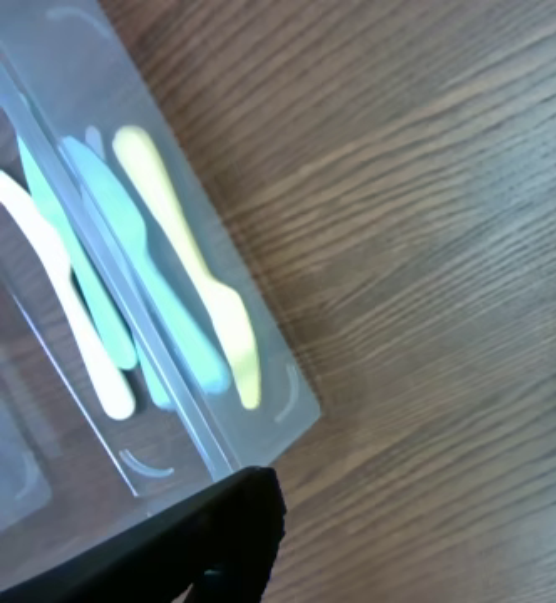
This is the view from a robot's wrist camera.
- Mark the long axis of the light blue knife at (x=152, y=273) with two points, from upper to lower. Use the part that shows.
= (x=75, y=135) and (x=218, y=394)
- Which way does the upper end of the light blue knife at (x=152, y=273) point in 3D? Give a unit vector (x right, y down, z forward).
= (-0.44, -0.89, 0.13)
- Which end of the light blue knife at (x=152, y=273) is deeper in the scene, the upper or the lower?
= The upper end.
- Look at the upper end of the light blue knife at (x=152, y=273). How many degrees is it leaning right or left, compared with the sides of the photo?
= 29 degrees left.
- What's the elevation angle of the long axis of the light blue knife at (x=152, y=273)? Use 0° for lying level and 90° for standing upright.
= 1 degree.
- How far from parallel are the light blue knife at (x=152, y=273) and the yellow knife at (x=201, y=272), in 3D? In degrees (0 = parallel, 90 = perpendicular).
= 3 degrees.
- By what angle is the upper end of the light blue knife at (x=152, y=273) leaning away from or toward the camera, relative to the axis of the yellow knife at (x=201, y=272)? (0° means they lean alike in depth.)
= 3 degrees away from the camera.
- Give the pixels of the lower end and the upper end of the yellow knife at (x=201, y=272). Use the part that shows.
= (x=271, y=399) and (x=121, y=127)
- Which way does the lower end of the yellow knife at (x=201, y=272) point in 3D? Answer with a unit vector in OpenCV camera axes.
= (0.44, 0.89, -0.07)
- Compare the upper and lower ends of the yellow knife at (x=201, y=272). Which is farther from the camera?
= The upper end.
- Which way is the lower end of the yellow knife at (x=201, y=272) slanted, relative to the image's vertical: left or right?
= Right.
